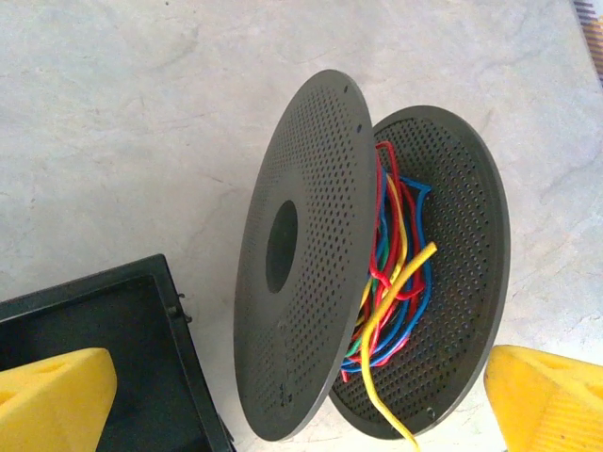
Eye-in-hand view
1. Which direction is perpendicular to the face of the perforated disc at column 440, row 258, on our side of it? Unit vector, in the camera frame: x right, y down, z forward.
x=-0.91, y=-0.20, z=-0.38
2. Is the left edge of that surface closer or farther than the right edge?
Farther
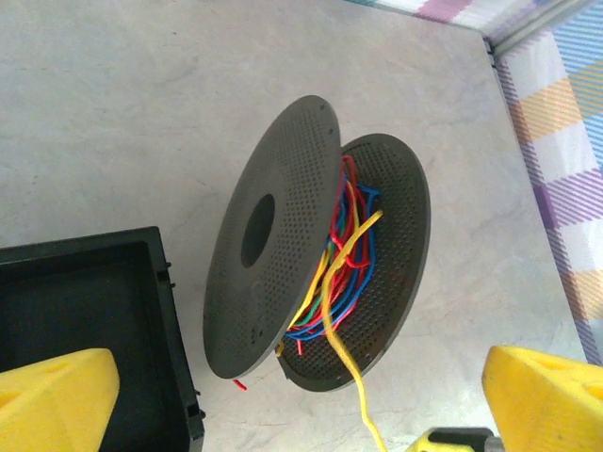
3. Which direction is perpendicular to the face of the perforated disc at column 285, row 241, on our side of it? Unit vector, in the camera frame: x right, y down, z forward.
x=-0.83, y=-0.29, z=-0.47
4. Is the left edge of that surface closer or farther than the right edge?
Farther
